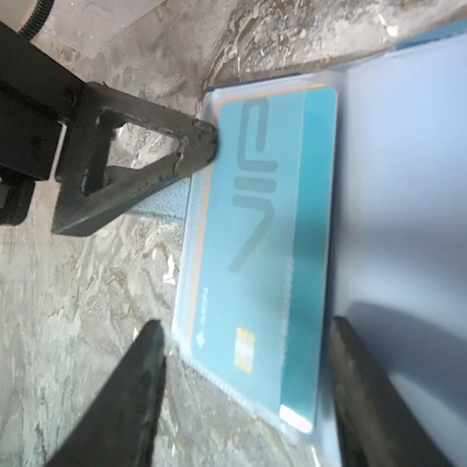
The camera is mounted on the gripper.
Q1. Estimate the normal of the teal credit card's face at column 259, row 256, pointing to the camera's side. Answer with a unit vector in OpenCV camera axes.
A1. [-0.75, -0.01, -0.66]

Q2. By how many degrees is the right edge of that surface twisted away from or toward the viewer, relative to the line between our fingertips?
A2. 48° toward.

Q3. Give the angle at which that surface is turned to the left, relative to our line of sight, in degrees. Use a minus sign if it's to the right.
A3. 45

